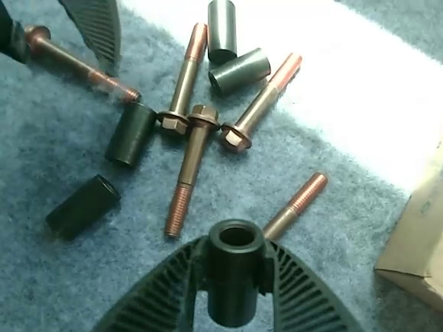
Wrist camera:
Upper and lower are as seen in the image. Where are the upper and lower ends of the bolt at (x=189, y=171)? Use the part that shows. (x=207, y=105) and (x=170, y=236)
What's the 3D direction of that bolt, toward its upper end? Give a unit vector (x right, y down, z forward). (0.26, -0.95, 0.17)
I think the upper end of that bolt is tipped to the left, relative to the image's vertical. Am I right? No.
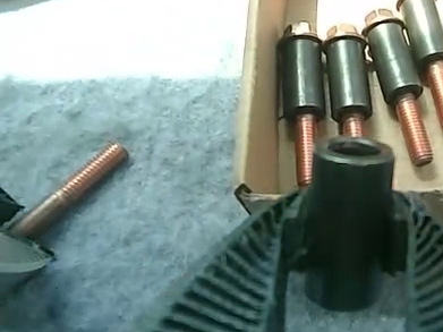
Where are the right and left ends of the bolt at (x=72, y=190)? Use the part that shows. (x=122, y=147) and (x=18, y=238)
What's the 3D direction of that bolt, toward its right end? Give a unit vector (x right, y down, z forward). (0.69, -0.70, 0.16)
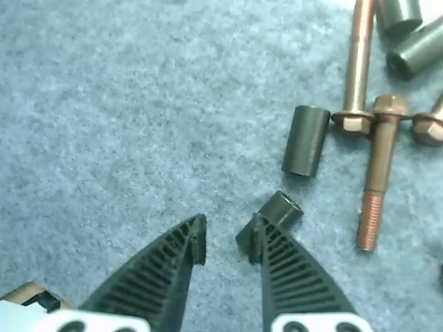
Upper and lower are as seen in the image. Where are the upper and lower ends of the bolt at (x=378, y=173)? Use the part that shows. (x=393, y=94) and (x=364, y=250)
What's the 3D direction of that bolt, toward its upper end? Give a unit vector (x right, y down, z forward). (0.15, -0.99, -0.07)
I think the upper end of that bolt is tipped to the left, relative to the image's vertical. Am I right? No.
